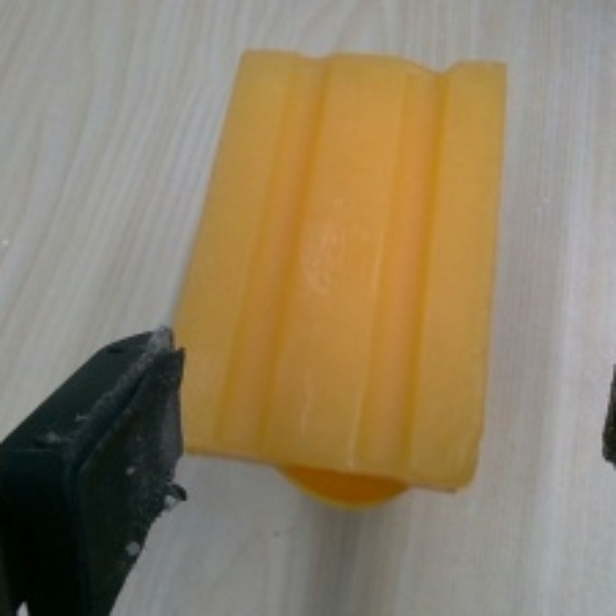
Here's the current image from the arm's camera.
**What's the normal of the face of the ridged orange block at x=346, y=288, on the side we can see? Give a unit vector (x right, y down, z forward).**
(-0.15, -0.36, -0.92)

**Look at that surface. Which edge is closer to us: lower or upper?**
Lower.

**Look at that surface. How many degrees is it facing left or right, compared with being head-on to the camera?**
Left by 6°.

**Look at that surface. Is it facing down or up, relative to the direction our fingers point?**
Up.

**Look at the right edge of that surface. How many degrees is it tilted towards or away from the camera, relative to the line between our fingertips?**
Towards by 6°.

